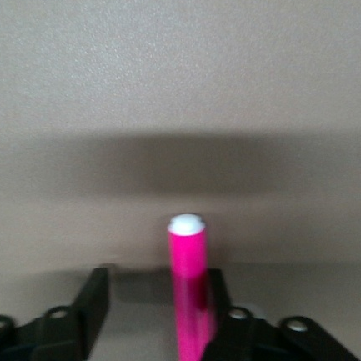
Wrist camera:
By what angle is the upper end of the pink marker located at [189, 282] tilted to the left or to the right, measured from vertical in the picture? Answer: to the left by 4 degrees
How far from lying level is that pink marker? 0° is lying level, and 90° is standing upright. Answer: 0 degrees
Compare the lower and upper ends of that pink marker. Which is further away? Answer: the lower end
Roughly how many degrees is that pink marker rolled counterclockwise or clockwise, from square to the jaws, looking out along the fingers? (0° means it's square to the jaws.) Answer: counterclockwise by 3 degrees
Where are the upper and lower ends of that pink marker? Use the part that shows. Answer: [184, 214] and [194, 360]
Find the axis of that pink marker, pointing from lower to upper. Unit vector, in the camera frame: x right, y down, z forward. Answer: [-0.07, -0.97, -0.25]
